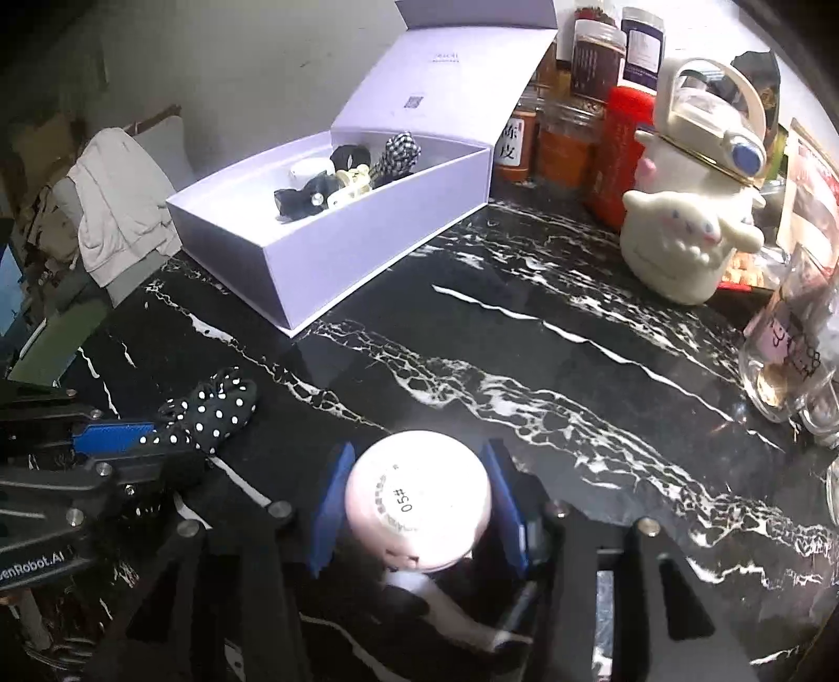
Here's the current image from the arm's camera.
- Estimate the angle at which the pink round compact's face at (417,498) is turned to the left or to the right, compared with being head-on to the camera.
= 4° left
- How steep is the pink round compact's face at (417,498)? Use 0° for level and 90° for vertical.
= 3°
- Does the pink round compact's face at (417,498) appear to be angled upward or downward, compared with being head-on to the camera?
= up
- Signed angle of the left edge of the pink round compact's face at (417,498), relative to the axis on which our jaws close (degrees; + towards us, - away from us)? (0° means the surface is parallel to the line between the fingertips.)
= -4
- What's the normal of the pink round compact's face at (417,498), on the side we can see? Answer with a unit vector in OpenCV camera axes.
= x=-0.06, y=-0.68, z=-0.73
